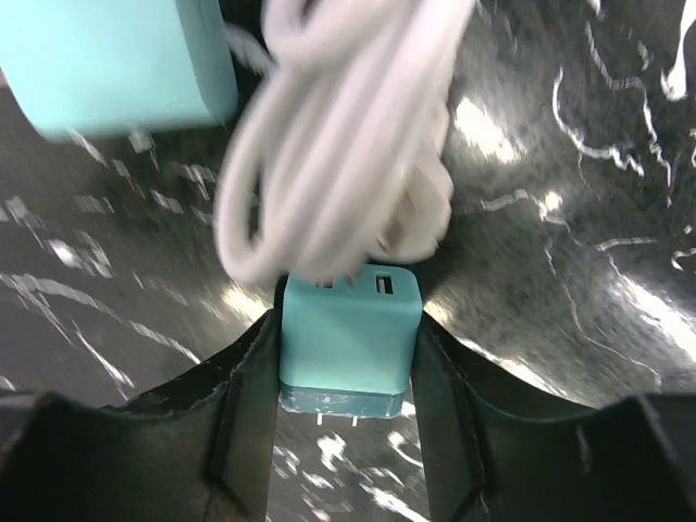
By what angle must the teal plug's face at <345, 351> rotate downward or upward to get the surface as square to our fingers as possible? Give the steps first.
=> Normal (right, down, forward): [0.01, 0.35, -0.93]
Fingers: [0.00, -0.76, 0.65]
Result: turn it downward by 28 degrees
